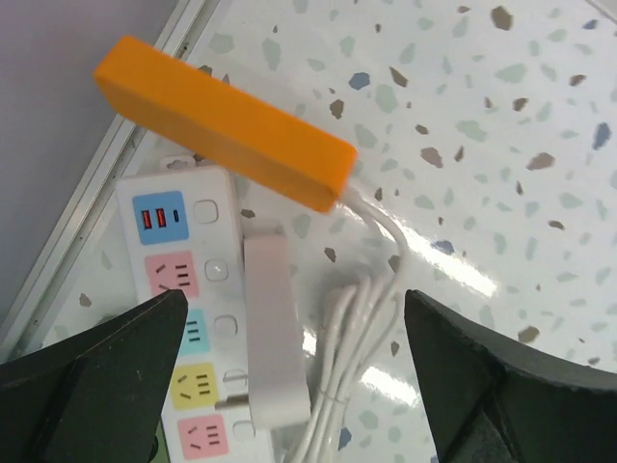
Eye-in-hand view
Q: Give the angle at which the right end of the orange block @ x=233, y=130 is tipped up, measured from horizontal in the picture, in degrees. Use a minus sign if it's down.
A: -26
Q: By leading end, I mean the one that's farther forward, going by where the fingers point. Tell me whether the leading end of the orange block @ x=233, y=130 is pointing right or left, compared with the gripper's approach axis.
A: Left.
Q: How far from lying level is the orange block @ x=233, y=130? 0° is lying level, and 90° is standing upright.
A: 5°.
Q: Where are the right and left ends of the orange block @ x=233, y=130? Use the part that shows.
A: x=344, y=185 and x=98, y=63
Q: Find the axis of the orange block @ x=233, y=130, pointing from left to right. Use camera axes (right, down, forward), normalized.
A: (0.90, 0.44, -0.01)
